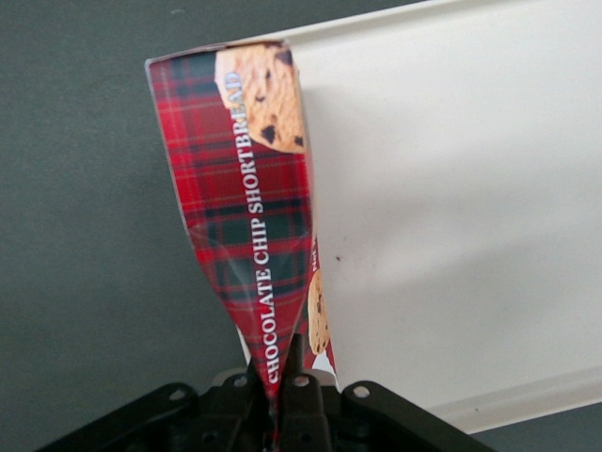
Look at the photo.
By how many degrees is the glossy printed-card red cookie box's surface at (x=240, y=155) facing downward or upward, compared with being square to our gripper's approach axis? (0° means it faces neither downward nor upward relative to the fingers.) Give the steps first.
Normal (right, down, forward): [0.00, 0.24, -0.97]
Fingers: [0.00, -0.15, 0.99]
Result: 5° down.
